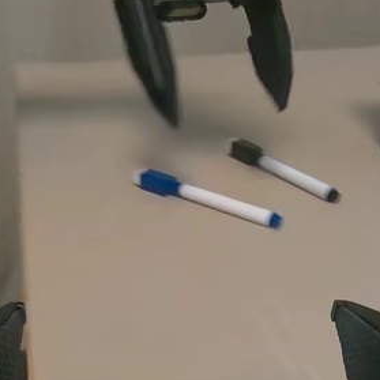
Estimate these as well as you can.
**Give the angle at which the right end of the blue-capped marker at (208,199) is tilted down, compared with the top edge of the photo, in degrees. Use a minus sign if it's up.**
18

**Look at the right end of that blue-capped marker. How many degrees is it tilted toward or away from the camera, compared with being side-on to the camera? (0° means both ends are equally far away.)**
30 degrees toward.

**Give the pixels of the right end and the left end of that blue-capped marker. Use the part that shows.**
(282,223) and (135,175)

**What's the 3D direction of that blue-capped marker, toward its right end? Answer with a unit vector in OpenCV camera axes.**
(0.81, 0.27, -0.52)

